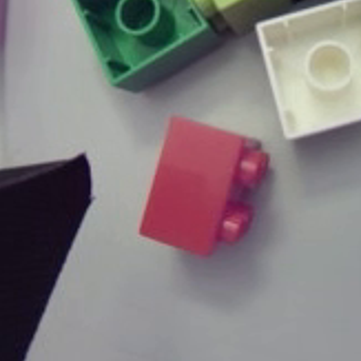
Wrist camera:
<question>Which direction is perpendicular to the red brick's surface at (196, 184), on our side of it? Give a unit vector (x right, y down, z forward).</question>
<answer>x=-0.27, y=0.06, z=-0.96</answer>
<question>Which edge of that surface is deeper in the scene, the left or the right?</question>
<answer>Left</answer>
